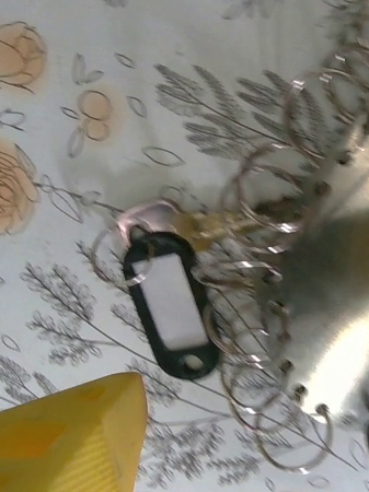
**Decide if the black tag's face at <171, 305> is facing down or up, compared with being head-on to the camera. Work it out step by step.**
Normal (right, down, forward): [-0.19, 0.31, -0.93]
Result: Down.

